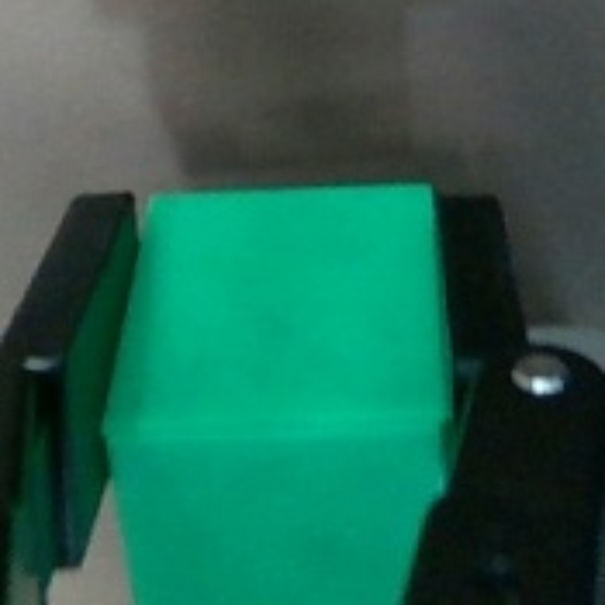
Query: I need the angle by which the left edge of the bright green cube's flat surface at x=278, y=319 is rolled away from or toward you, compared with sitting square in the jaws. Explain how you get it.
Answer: Normal (right, down, forward): x=-0.09, y=-0.68, z=-0.73
Line between the fingertips: x=1.00, y=-0.01, z=-0.05
Result: 3 degrees away from me.
